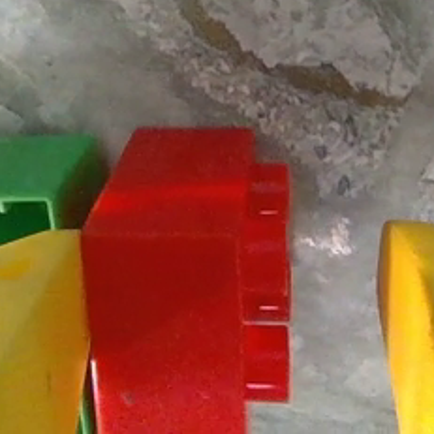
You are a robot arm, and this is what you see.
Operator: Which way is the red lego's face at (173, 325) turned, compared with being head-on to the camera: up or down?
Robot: Down
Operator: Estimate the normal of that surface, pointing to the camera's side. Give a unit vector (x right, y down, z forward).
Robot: x=-0.06, y=0.53, z=-0.85
